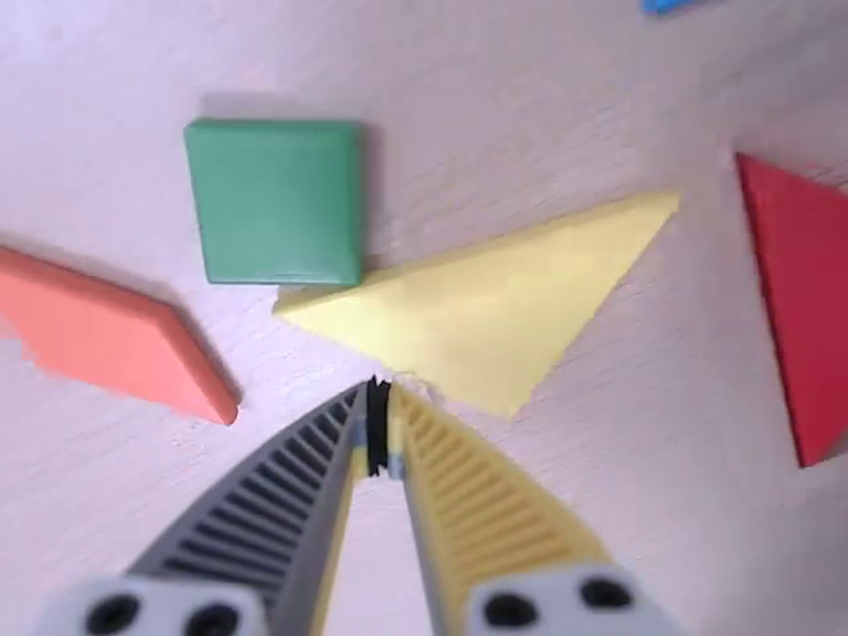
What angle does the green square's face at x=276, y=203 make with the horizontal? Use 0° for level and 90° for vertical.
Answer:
4°.
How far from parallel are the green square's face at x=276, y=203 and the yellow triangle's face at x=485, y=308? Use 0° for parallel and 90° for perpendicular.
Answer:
5°.
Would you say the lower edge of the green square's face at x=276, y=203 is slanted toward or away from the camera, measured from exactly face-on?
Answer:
Away.
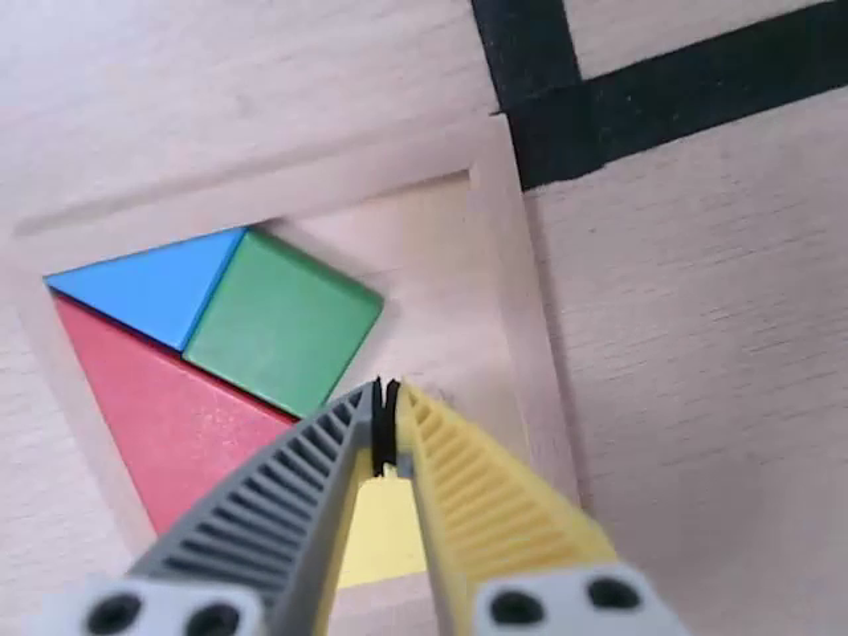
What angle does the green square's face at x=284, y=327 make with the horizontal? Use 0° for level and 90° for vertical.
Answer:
3°.
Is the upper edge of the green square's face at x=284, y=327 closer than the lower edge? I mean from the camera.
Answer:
Yes.
